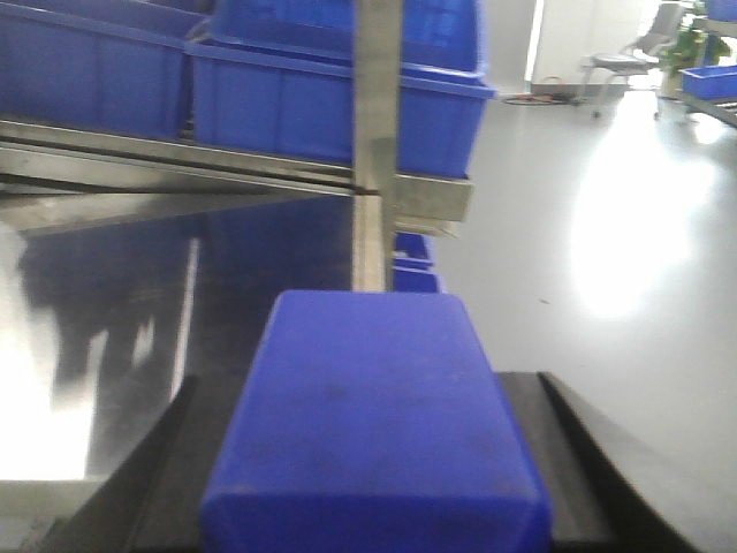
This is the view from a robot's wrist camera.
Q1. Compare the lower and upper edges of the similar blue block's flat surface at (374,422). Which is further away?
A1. the upper edge

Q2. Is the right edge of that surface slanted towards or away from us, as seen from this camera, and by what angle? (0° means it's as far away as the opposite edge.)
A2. 1° towards us

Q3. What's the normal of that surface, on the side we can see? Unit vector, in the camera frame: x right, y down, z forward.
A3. [-0.02, -0.91, -0.41]

